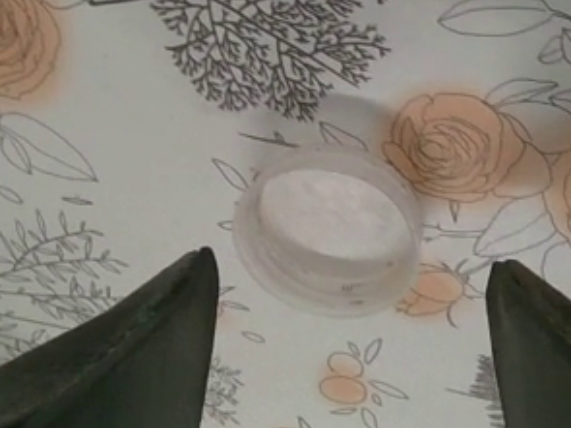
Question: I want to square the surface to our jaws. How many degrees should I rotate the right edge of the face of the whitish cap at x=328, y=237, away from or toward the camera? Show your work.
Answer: Normal (right, down, forward): (-0.28, 0.59, -0.76)
Line between the fingertips: (0.99, 0.01, -0.10)
Result: turn it away from the camera by 11°

